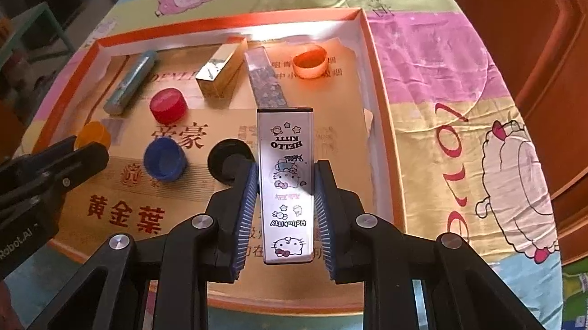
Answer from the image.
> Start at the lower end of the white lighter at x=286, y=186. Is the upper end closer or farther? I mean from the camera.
Closer.
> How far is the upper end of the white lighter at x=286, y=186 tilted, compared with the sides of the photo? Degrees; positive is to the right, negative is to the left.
-1
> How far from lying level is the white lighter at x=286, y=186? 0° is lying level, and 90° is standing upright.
32°.
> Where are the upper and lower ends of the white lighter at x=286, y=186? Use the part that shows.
x=285, y=107 and x=287, y=263
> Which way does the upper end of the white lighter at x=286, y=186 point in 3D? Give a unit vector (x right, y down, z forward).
x=-0.01, y=-0.99, z=-0.11
